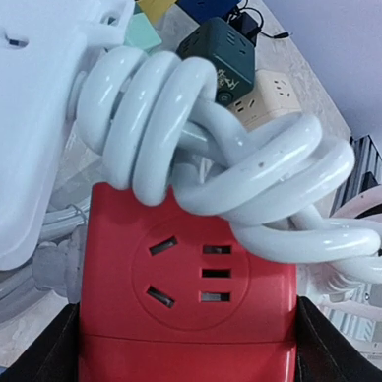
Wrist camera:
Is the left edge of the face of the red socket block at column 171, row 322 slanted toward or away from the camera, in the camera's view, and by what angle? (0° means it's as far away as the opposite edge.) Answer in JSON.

{"direction": "away", "degrees": 3}

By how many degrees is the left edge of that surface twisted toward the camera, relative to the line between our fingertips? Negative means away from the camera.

-1

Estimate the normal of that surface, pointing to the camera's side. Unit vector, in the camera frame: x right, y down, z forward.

(-0.01, -0.26, -0.97)

